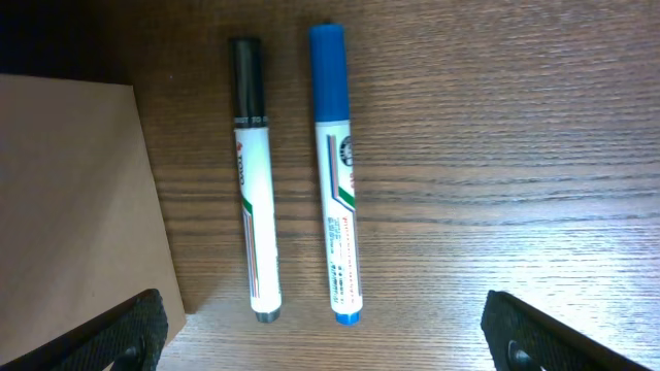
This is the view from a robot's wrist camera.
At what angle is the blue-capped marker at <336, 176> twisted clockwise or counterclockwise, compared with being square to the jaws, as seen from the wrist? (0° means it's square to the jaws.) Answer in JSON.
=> {"direction": "counterclockwise", "degrees": 5}
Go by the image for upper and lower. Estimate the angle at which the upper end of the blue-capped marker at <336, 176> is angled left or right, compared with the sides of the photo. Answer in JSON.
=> {"direction": "left", "degrees": 4}
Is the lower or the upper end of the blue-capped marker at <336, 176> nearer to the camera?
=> upper
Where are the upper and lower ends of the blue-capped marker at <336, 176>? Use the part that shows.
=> <325, 24> and <346, 325>
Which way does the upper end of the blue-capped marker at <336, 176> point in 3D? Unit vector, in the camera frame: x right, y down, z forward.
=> (-0.07, -0.97, -0.24)
